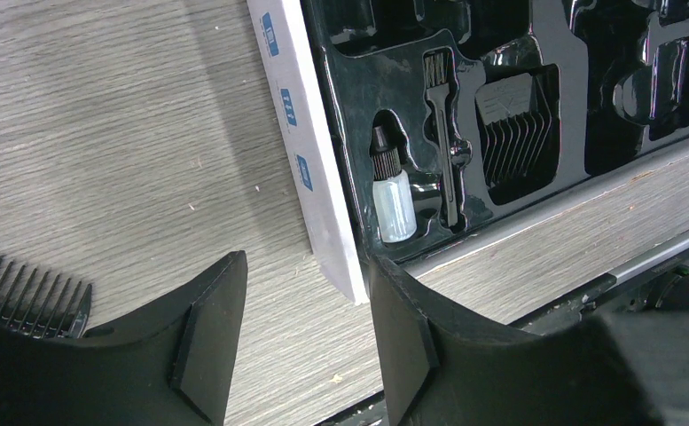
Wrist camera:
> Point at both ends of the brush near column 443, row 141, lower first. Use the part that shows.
column 452, row 226 and column 433, row 52
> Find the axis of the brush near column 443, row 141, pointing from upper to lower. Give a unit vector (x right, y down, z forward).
[0.19, 0.91, 0.36]
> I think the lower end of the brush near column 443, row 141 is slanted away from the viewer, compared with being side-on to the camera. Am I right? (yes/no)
Yes
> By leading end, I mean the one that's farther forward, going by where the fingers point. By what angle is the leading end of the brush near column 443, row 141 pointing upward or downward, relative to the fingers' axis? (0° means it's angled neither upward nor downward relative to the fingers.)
Up by 60 degrees
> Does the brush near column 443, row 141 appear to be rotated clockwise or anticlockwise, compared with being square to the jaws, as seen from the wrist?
Anticlockwise
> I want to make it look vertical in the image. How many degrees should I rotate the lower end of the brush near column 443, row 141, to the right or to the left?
Turn it left by 6 degrees
